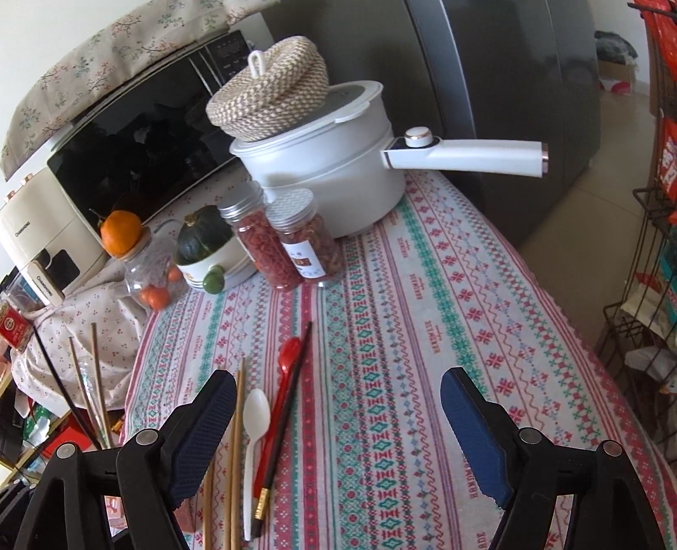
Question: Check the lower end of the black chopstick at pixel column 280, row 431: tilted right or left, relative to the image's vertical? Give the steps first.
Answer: Ends: lower column 254, row 539; upper column 310, row 321
Result: Left.

